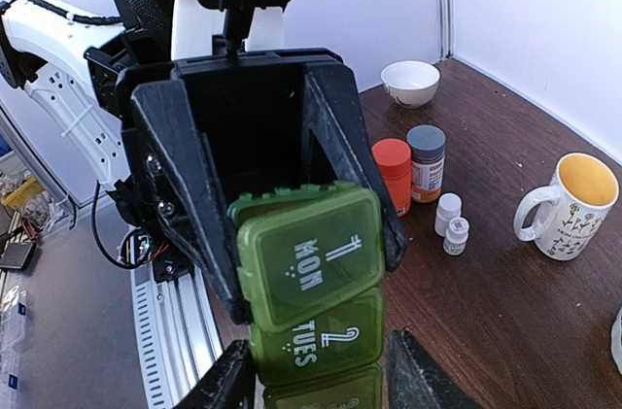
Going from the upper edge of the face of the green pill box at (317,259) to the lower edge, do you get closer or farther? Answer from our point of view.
farther
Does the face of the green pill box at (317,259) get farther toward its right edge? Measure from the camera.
yes
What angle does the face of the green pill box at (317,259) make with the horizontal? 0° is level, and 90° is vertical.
64 degrees
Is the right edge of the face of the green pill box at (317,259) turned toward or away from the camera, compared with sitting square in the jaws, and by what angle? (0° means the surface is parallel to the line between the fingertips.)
36 degrees away
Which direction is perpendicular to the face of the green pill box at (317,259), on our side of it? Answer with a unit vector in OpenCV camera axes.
(0.56, 0.09, -0.82)
